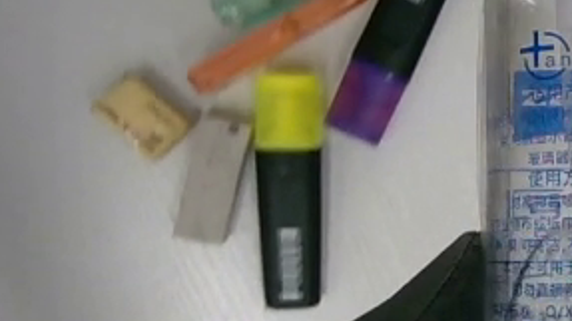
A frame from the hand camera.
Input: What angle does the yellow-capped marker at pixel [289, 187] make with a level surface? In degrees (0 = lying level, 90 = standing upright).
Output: 1°
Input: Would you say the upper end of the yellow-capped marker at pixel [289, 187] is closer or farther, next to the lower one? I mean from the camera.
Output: closer
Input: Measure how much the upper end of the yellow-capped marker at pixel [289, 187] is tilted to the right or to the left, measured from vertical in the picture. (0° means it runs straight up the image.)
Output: 0°
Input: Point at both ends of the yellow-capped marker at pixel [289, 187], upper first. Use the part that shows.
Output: [290, 70] and [289, 307]
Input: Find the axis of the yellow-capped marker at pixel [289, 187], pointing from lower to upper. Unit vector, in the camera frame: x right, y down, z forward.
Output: x=0.00, y=-0.99, z=-0.16
